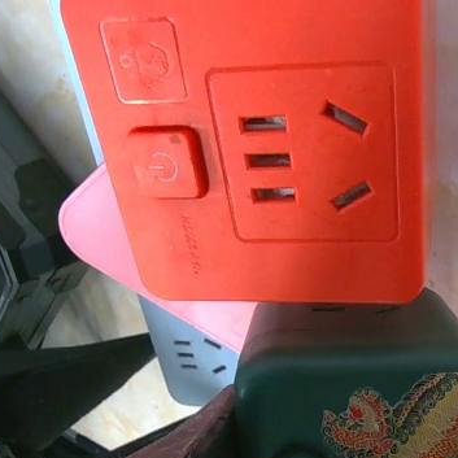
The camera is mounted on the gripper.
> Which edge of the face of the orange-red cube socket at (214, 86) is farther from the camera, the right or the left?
The left edge.
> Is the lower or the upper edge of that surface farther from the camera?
The lower edge.
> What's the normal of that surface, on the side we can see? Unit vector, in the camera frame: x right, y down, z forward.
(-0.28, 0.40, -0.87)
